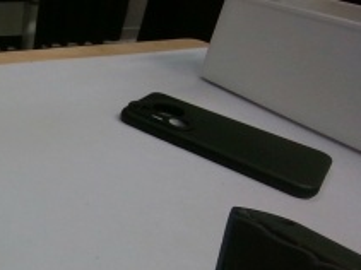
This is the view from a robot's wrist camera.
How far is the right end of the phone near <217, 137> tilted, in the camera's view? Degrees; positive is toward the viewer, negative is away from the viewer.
6
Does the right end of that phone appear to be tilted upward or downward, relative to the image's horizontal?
Downward.
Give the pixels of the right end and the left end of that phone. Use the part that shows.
<326, 180> and <127, 101>
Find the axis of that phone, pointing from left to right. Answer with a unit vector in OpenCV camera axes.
x=0.89, y=0.43, z=-0.18
